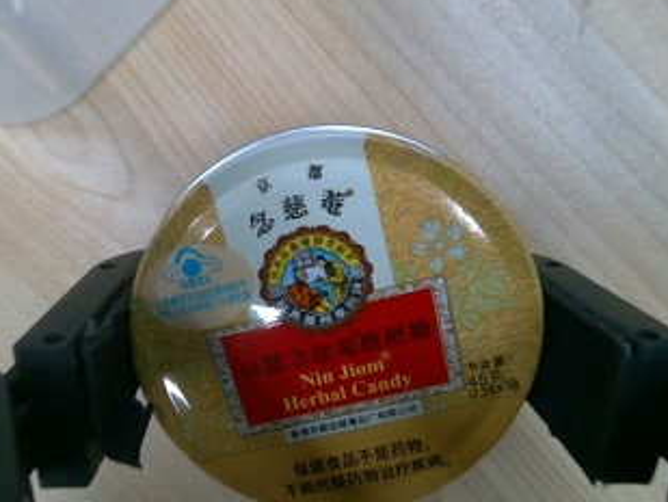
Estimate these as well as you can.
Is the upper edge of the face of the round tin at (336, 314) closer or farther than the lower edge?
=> Closer.
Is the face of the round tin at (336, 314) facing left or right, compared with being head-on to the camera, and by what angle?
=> 5 degrees right.
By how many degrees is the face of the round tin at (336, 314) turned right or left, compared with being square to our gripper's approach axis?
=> 2 degrees left.
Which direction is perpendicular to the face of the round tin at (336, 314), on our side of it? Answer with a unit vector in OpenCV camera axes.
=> (0.08, 0.25, -0.97)
